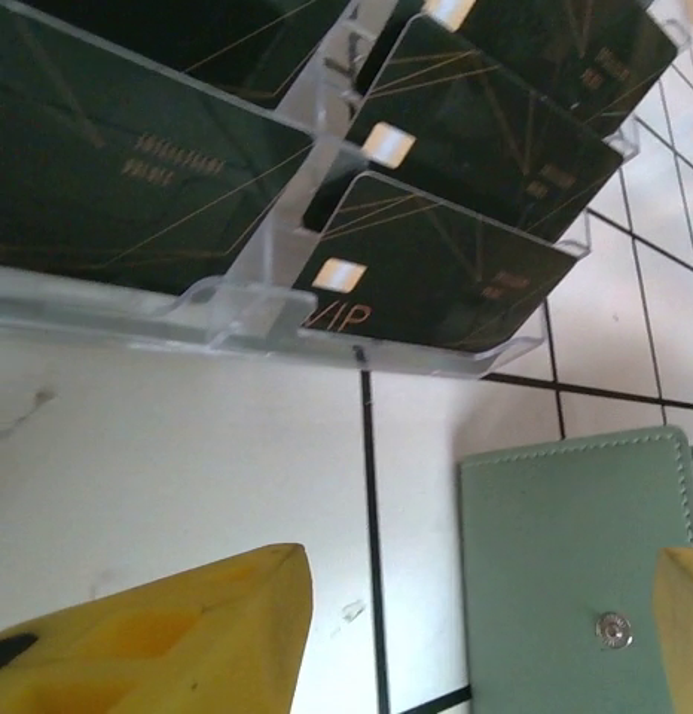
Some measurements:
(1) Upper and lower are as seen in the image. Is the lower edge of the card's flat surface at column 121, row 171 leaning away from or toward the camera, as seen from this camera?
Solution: away
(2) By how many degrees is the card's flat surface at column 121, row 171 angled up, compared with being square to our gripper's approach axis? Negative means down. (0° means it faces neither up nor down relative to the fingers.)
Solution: -36
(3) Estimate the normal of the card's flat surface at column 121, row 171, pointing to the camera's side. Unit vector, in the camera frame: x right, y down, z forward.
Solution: x=0.26, y=0.83, z=-0.50
